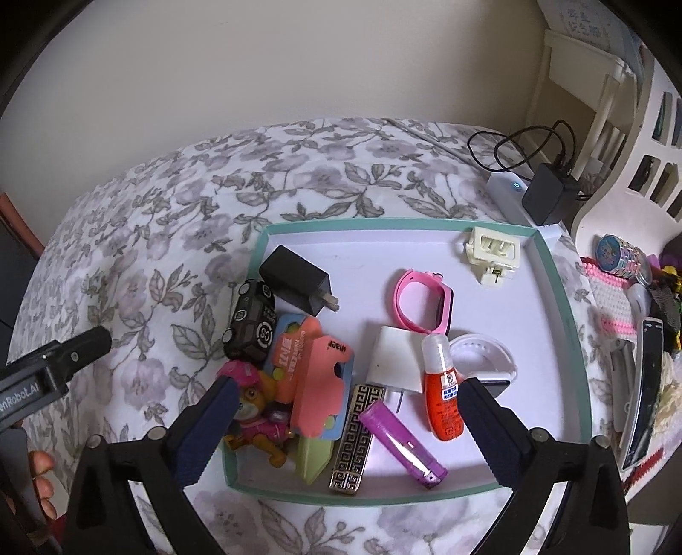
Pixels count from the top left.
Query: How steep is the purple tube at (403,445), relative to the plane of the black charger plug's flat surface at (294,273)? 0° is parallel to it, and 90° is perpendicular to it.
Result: 7 degrees
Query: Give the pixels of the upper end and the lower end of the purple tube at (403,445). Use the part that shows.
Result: (368,406) and (438,484)
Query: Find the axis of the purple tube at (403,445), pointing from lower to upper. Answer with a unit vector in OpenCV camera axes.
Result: (-0.62, -0.74, 0.27)
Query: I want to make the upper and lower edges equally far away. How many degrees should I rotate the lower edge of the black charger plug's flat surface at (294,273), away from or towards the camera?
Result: Turn it away from the camera by 30 degrees
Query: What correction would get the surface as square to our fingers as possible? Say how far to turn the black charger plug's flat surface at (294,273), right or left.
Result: 0 degrees
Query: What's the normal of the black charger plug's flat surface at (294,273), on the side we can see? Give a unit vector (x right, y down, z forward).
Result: (-0.01, -0.48, -0.88)
